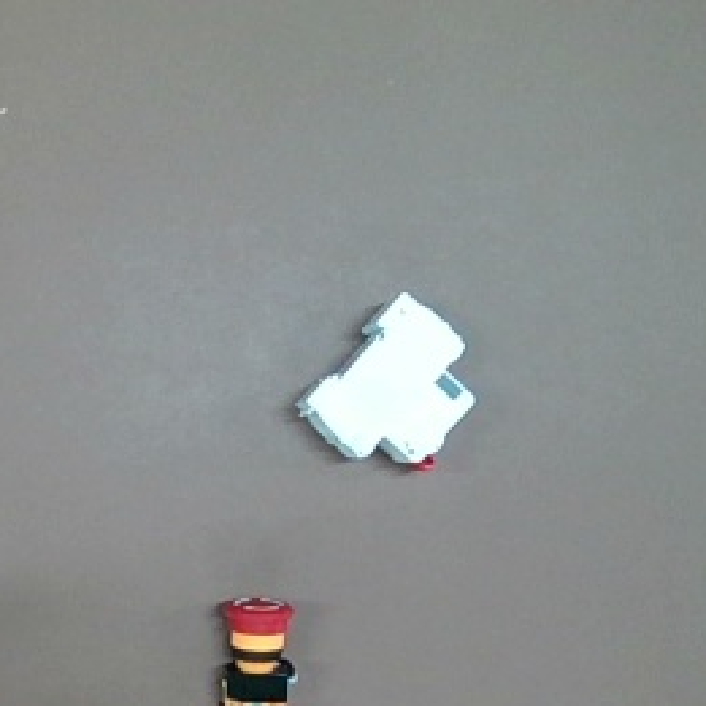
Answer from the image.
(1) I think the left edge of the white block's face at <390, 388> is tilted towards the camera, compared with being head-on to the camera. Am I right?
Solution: Yes
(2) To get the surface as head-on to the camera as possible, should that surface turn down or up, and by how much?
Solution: Turn it down by 4°
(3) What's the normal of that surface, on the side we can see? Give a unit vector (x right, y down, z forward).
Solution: x=0.20, y=-0.10, z=-0.97
